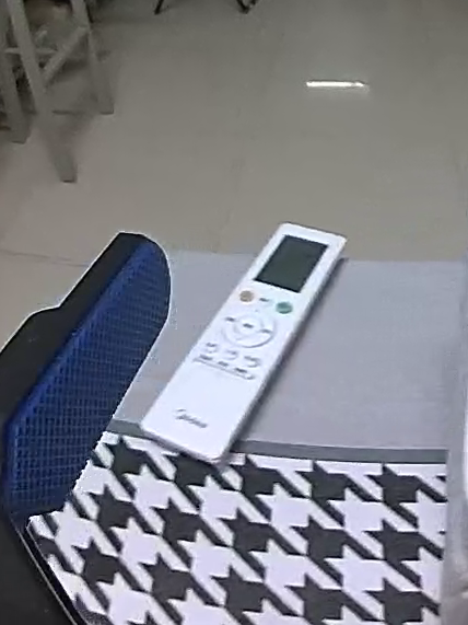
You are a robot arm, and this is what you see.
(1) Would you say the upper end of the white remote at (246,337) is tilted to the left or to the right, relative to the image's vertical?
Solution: right
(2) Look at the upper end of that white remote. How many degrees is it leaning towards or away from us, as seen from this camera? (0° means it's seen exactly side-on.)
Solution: away by 35°
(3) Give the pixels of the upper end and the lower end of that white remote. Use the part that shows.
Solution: (318,221) and (175,452)
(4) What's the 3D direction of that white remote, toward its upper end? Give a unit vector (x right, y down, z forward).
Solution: [0.46, -0.69, 0.57]
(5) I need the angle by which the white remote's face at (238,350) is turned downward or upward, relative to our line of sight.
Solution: up by 40°
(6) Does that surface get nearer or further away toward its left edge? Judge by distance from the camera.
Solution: further away
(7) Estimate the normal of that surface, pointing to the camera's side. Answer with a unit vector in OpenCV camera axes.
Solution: [-0.12, -0.68, -0.73]
